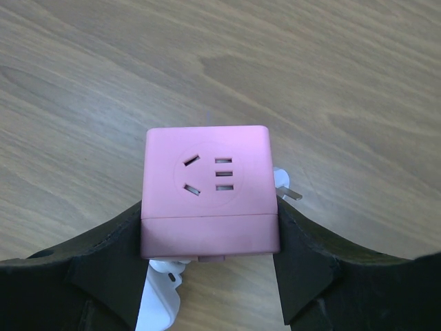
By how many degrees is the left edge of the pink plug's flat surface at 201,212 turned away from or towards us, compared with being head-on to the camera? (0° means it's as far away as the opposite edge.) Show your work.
Normal (right, down, forward): x=0.00, y=-0.39, z=-0.92
Result: Away by 4 degrees
